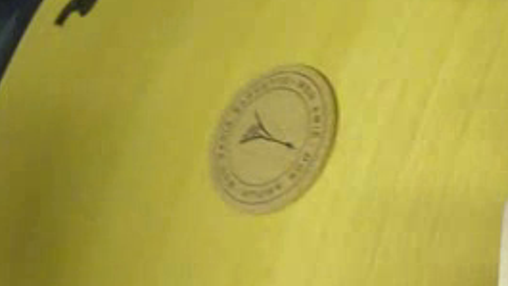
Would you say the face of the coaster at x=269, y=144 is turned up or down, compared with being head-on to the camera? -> up
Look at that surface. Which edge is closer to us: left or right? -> the right edge
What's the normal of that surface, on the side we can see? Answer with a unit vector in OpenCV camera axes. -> [-0.64, -0.34, -0.68]
